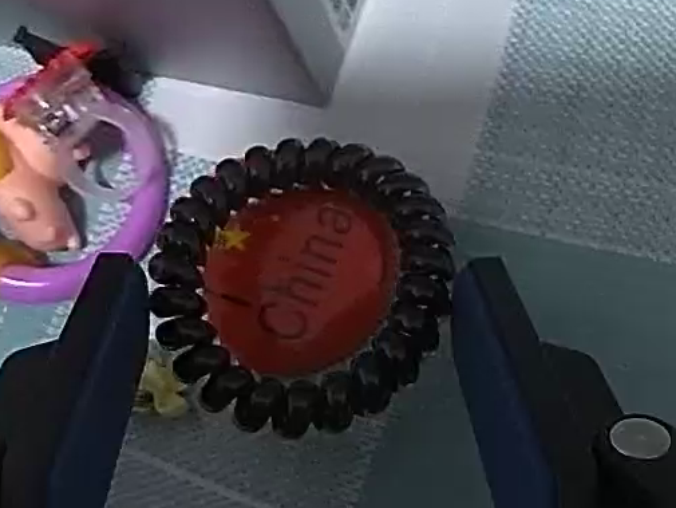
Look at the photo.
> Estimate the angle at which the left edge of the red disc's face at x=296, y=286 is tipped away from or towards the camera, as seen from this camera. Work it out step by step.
Normal (right, down, forward): [-0.11, -0.29, -0.95]
Result: away by 9°
